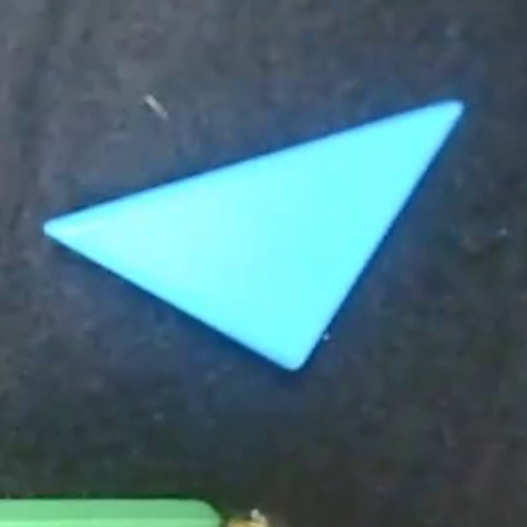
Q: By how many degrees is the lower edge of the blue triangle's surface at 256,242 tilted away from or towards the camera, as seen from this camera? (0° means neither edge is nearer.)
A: away by 5 degrees
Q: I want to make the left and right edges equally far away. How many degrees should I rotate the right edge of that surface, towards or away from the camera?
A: turn it towards the camera by 14 degrees
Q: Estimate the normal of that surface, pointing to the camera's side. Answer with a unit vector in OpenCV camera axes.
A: x=0.24, y=0.11, z=-0.96
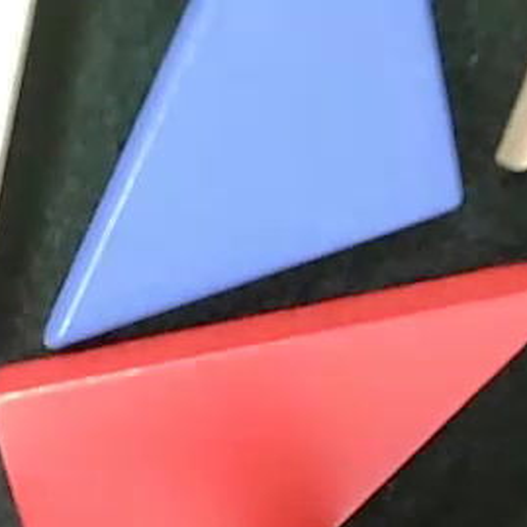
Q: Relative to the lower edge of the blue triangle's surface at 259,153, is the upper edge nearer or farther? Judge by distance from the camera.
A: nearer
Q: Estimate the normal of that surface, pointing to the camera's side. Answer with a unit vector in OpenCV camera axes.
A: x=0.13, y=0.31, z=-0.94
